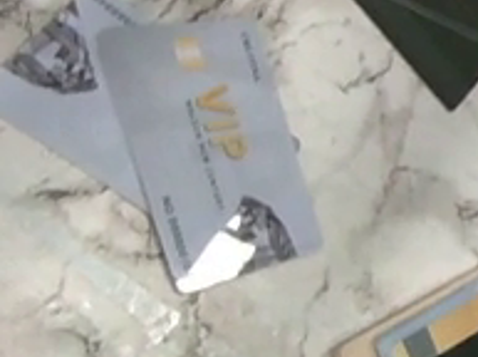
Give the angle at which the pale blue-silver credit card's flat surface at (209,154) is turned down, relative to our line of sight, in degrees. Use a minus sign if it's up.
-16

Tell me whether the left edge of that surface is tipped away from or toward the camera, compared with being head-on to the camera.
toward the camera

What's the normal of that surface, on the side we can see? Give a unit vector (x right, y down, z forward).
(0.47, -0.23, -0.85)

